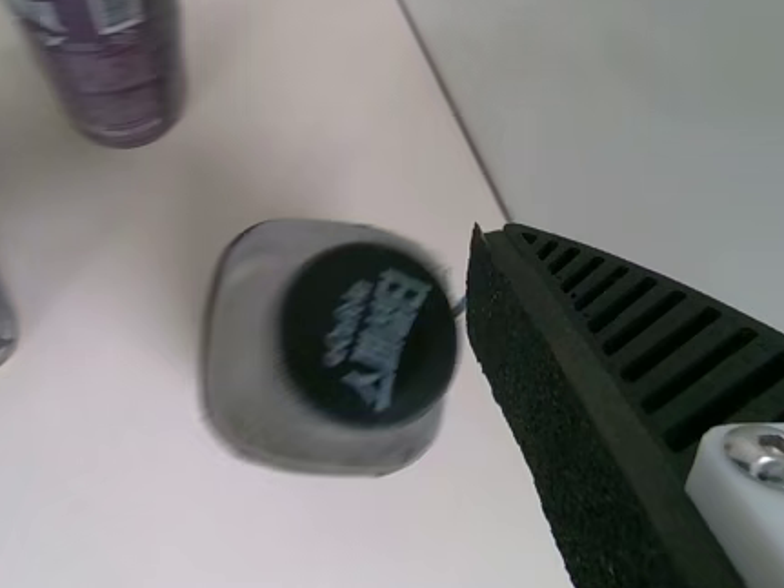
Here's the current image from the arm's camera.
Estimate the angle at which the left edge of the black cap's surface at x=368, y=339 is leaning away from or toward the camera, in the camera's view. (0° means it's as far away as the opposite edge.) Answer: toward by 9 degrees
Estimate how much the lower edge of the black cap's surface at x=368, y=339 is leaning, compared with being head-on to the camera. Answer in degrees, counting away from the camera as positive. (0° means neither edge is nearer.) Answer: -5
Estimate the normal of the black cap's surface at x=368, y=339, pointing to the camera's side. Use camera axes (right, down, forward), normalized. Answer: x=0.19, y=-0.14, z=-0.97
